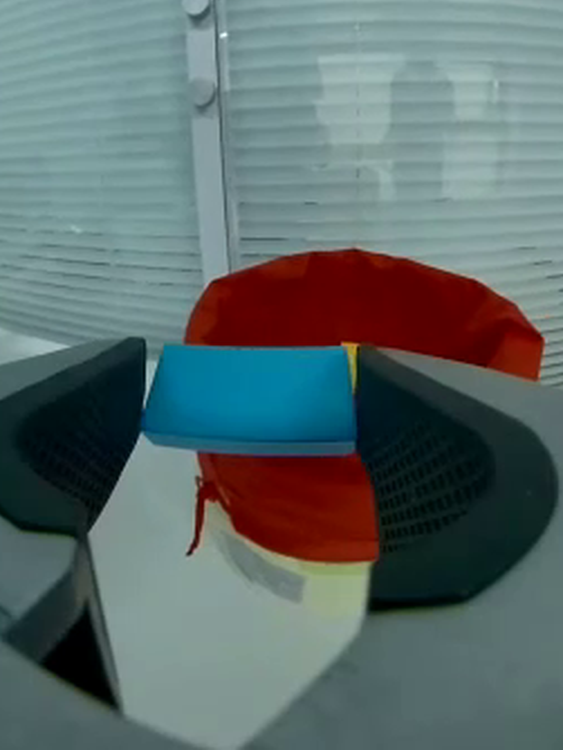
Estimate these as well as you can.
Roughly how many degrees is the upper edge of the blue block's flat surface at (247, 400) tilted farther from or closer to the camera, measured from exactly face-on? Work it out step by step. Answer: Normal (right, down, forward): x=0.04, y=-0.33, z=-0.94
Result: 15° farther
